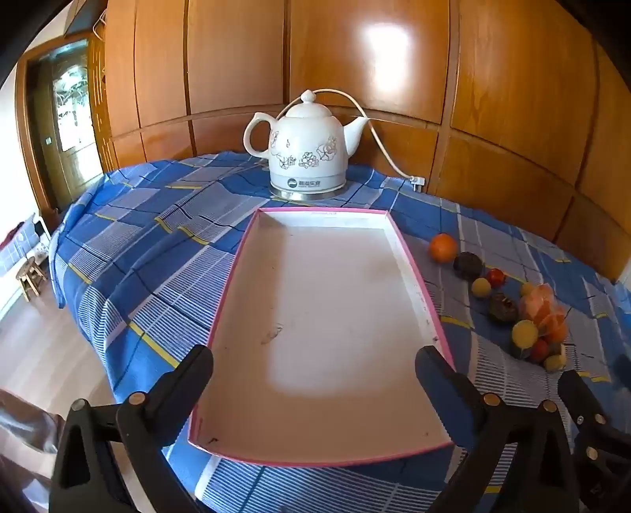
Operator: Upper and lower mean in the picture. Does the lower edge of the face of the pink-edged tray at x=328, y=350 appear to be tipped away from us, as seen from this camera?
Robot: No
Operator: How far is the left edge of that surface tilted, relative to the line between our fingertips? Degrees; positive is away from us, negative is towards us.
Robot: 0
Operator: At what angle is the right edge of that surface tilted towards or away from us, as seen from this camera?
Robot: 4 deg away
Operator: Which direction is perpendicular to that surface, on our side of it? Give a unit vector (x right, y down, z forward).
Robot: [0.02, -0.78, -0.62]
